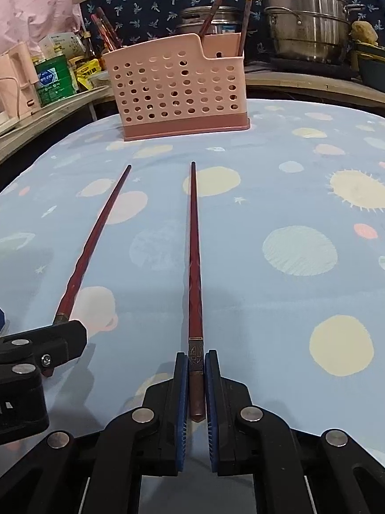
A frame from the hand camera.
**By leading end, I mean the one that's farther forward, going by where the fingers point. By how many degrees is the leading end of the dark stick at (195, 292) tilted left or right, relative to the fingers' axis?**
1° left

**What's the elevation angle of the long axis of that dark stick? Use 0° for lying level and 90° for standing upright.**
2°

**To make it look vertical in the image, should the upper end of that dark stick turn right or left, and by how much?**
turn it 1° right

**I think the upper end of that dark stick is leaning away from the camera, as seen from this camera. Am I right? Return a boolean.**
true

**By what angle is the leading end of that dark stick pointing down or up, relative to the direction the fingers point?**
35° up

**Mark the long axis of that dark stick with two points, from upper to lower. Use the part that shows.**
(192, 162) and (197, 422)

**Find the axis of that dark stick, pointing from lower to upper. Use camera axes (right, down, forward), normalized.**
[-0.01, -0.67, 0.74]

